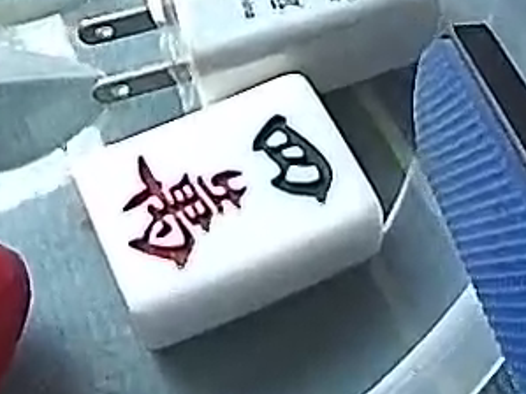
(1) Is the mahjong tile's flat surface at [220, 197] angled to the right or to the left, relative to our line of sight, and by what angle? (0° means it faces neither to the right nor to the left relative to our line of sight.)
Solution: Left by 6 degrees
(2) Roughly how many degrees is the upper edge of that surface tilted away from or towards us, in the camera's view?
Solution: Away by 26 degrees
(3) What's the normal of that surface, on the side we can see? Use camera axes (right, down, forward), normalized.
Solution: x=-0.06, y=-0.44, z=-0.89
